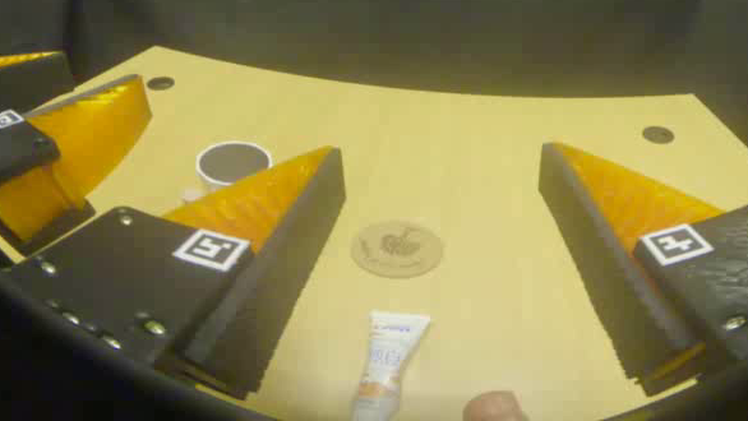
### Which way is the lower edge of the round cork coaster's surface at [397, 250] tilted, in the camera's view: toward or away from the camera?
toward the camera

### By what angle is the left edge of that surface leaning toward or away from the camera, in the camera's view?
toward the camera by 2 deg

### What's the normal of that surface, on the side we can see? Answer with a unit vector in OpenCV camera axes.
x=0.01, y=-0.62, z=-0.79

